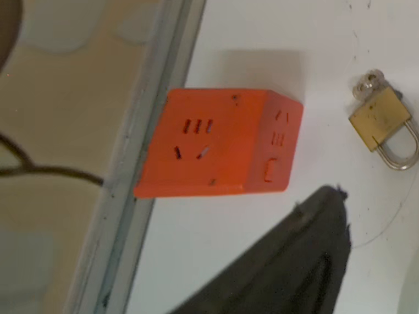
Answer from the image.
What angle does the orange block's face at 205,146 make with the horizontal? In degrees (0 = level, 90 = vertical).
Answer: 1°
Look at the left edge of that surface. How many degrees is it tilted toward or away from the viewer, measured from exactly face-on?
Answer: away by 31°
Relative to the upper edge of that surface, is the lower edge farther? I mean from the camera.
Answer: no
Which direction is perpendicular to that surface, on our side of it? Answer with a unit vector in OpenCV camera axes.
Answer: (-0.51, -0.13, -0.85)
